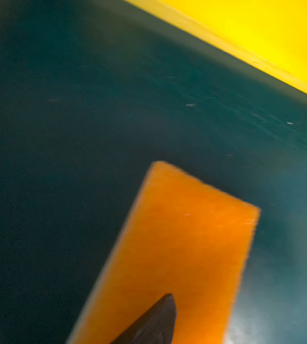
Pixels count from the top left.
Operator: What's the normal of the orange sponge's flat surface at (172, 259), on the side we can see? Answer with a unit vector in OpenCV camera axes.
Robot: (0.00, -0.20, -0.98)
